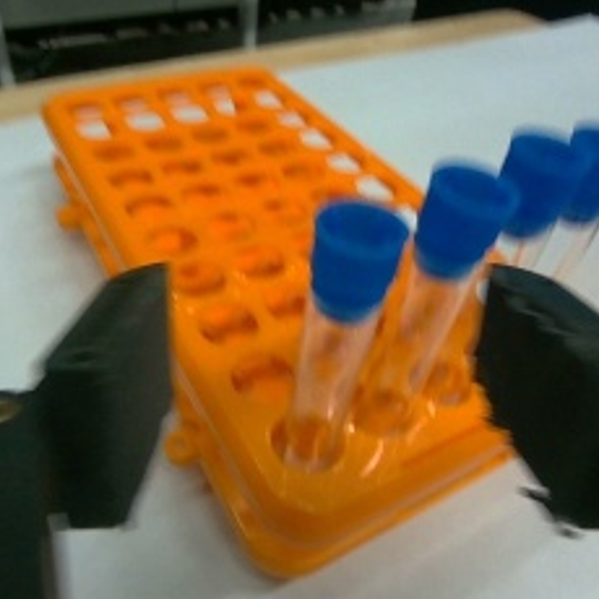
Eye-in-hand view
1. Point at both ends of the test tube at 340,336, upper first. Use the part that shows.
370,204 and 309,470
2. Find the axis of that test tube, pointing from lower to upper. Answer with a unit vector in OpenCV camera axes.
[0.09, -0.66, -0.74]
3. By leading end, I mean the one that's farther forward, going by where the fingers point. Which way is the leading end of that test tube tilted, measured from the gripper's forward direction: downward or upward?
Down.
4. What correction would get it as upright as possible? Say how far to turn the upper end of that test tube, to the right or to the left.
0°.
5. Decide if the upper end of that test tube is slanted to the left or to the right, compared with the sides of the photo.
Right.
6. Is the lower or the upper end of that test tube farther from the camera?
Lower.
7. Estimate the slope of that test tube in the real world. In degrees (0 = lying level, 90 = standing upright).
86°.
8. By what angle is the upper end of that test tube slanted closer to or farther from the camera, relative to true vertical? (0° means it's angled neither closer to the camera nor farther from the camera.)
4° closer.
